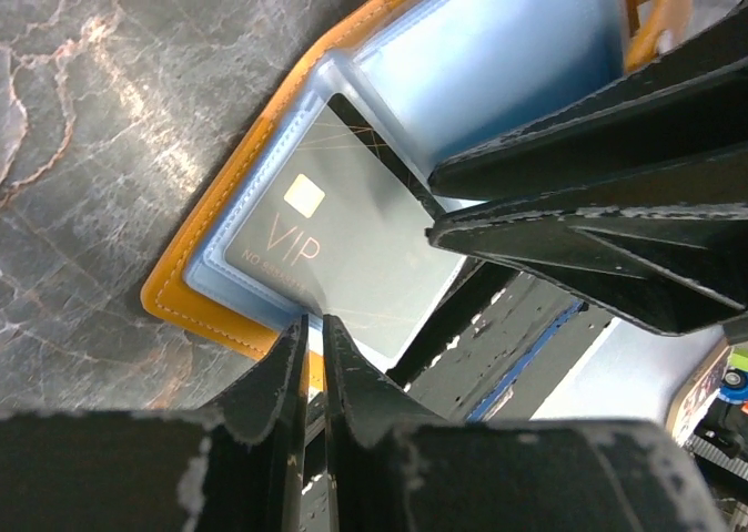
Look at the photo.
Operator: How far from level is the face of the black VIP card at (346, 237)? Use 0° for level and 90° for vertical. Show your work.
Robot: Normal (right, down, forward): (0.60, 0.33, -0.73)
Up: (0.66, 0.32, -0.68)
Result: 5 degrees
